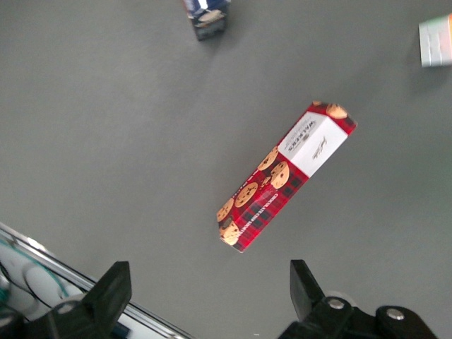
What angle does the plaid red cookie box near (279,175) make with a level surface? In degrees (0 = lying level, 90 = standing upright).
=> 2 degrees
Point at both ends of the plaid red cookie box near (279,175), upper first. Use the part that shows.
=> (339,105) and (222,240)
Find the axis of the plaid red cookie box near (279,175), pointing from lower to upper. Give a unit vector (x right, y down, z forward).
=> (0.63, -0.76, -0.14)
